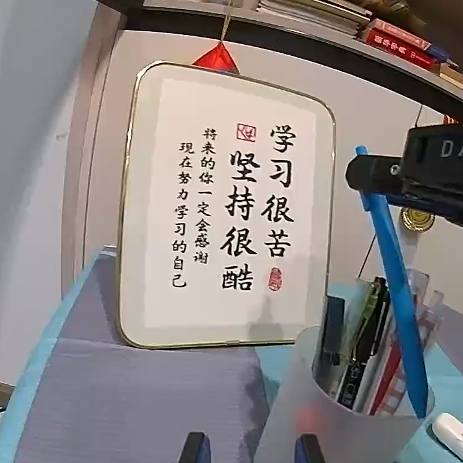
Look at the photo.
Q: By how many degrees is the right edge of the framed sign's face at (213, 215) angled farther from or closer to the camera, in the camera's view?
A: 20° farther
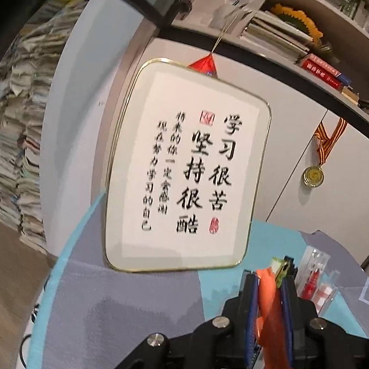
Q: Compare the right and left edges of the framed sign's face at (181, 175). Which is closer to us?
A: left
